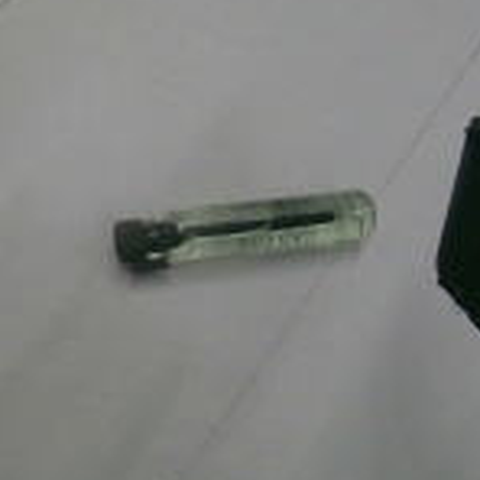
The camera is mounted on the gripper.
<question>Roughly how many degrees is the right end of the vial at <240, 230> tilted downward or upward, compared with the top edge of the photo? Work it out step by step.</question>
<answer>Ends: right <375, 213>; left <115, 247>
Result: 7 degrees up</answer>
